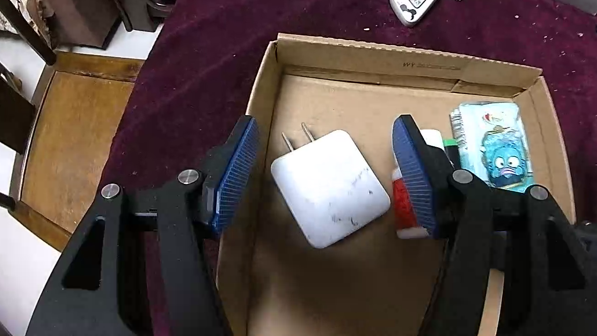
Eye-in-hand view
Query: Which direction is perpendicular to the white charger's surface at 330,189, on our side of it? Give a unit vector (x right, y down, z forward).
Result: x=0.03, y=-0.20, z=-0.98
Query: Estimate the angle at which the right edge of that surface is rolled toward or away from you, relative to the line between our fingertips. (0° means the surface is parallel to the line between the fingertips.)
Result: away by 6 deg
